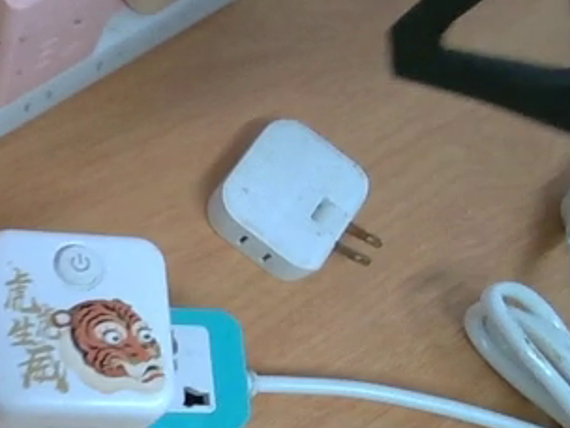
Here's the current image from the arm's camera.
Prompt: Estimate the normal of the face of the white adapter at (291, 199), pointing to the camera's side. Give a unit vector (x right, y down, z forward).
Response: x=0.48, y=-0.43, z=-0.77

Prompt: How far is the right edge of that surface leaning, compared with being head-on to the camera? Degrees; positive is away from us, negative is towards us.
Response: 33

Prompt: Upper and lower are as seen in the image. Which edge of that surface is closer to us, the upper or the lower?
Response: lower

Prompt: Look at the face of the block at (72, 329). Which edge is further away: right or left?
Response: right

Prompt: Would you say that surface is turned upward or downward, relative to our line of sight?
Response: up

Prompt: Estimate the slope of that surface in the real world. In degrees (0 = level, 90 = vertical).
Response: 3 deg

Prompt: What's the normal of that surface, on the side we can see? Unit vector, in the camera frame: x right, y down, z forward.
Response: x=0.45, y=-0.47, z=-0.76

